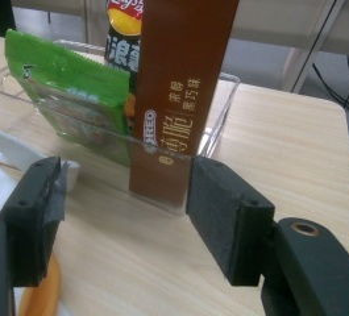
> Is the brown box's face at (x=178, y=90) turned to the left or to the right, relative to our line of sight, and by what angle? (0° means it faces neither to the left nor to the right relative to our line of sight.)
14° to the left.
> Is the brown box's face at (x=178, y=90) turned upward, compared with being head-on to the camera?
No.
